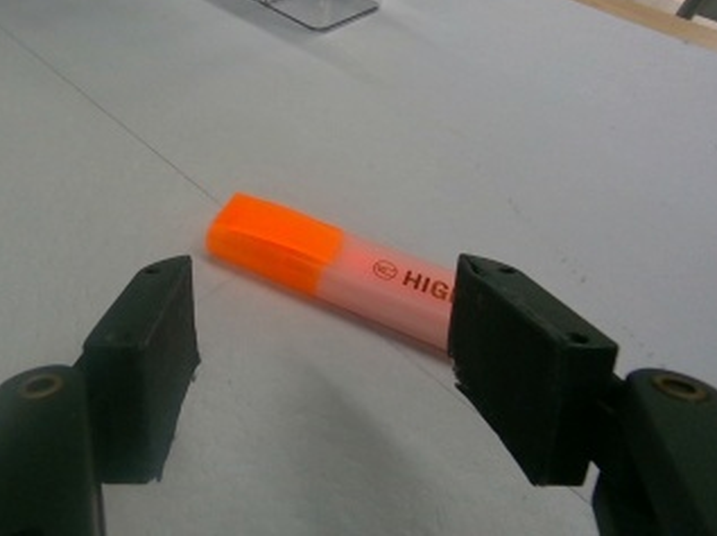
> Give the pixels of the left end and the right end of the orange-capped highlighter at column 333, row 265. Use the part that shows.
column 214, row 217 and column 458, row 315
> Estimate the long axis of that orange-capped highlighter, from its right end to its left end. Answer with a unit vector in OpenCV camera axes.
(-0.93, -0.37, 0.07)
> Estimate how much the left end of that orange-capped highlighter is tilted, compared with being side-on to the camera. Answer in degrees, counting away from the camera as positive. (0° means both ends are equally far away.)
7
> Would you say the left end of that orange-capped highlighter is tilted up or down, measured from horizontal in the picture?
up
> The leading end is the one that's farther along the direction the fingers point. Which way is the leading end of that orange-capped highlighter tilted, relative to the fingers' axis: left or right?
left
